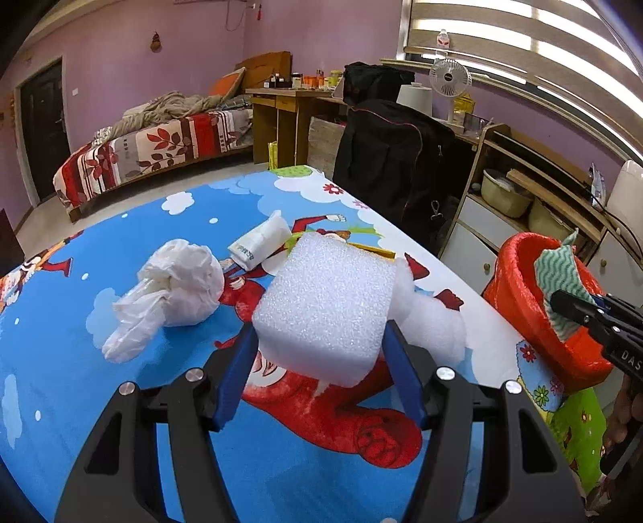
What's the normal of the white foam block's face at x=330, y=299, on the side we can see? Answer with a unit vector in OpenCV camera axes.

x=0.12, y=-0.67, z=-0.73

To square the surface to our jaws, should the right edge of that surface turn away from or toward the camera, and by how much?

Turn it 6 degrees toward the camera.

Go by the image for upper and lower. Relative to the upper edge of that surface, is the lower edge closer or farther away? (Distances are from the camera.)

Closer.

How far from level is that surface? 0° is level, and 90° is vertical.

7 degrees.

